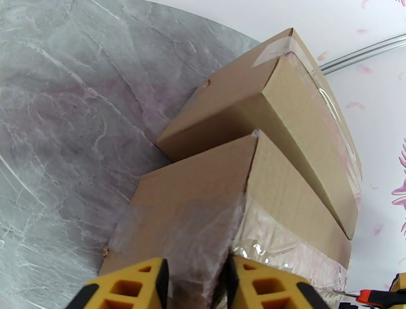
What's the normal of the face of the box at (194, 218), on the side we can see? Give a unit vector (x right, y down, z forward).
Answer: (-0.71, -0.58, -0.40)
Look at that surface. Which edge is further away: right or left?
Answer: Left
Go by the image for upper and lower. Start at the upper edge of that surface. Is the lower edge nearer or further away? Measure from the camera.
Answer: Nearer
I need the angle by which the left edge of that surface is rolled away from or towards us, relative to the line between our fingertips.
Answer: Away by 46 deg
